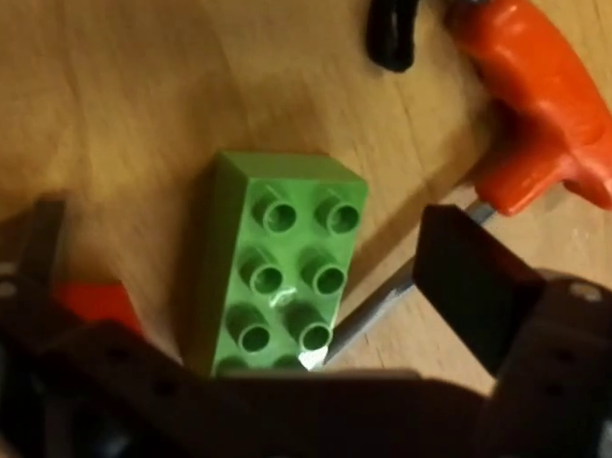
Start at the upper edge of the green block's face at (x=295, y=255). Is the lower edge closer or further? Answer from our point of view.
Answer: further
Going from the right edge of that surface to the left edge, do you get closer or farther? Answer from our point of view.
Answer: closer
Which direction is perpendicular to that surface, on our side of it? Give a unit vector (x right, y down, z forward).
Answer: (0.41, 0.41, -0.82)
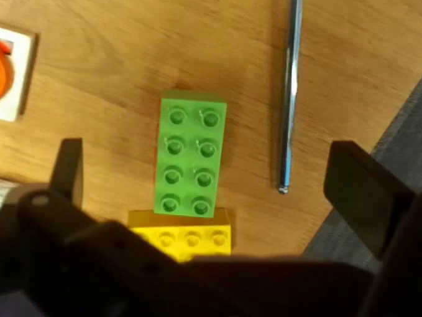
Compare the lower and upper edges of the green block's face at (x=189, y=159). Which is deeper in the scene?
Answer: the lower edge
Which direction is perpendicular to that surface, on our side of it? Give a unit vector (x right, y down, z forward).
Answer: (0.02, 0.31, -0.95)
